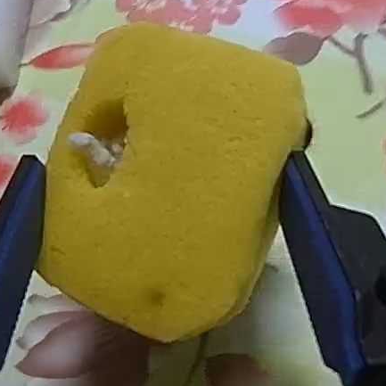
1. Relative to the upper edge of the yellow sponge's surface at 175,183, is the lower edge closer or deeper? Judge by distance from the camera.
Closer
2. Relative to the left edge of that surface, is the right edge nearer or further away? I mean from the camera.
Nearer
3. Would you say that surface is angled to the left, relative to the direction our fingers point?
Yes
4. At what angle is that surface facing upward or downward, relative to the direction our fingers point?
42 degrees up
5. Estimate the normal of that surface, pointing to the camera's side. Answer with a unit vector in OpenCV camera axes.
x=-0.22, y=-0.18, z=-0.96
